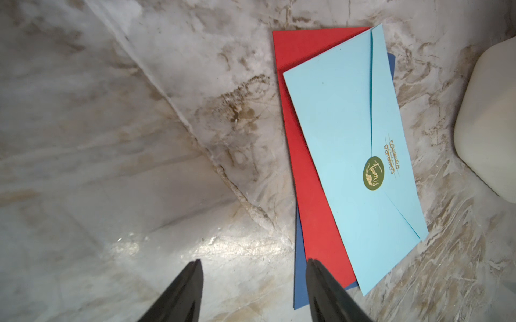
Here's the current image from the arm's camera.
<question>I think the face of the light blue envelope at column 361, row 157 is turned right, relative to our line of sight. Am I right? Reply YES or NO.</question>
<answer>YES</answer>
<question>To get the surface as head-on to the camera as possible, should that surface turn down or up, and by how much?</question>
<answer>turn it 6° up</answer>
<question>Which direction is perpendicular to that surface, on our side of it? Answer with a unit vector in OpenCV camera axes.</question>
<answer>[0.37, 0.07, -0.92]</answer>
